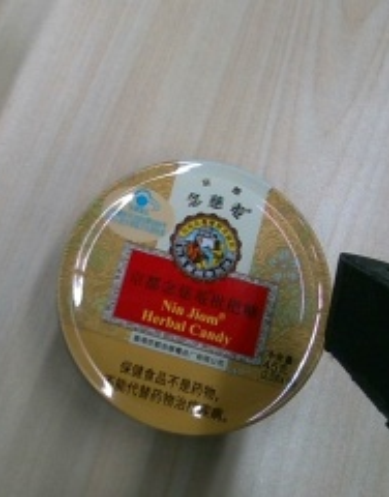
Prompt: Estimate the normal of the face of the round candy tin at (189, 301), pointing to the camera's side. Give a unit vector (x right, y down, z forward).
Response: (0.16, -0.19, -0.97)

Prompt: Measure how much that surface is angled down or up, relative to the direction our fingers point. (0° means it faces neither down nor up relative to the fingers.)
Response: up by 29 degrees

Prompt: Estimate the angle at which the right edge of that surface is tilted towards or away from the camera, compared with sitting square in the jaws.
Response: towards the camera by 1 degree

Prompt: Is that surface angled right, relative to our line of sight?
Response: yes

